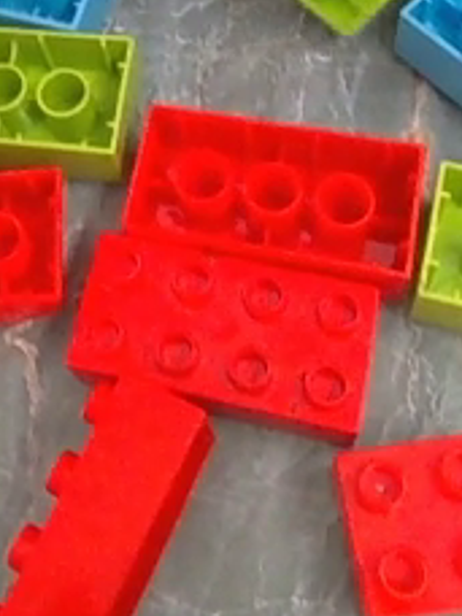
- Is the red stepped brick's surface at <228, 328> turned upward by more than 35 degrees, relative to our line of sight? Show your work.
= Normal (right, down, forward): [-0.01, -0.25, -0.97]
Result: no
